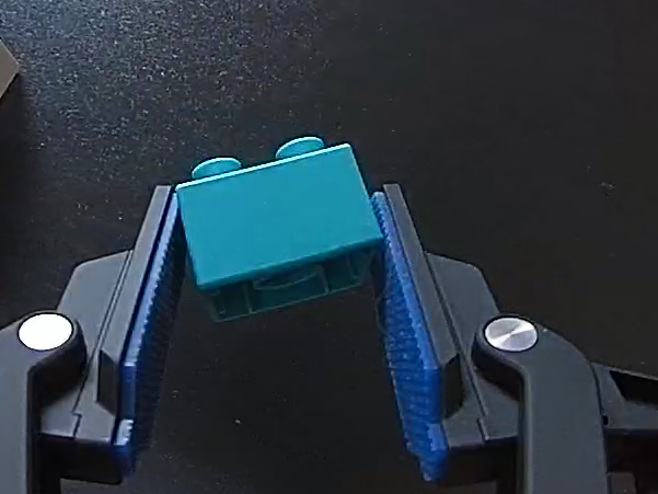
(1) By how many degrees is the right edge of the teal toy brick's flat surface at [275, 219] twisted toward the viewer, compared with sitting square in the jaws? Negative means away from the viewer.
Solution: 1
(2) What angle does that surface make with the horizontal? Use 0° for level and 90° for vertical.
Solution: 5°.
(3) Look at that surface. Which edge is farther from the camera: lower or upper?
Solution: Upper.
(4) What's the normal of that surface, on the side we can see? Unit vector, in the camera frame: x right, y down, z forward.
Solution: [0.07, -0.29, -0.96]
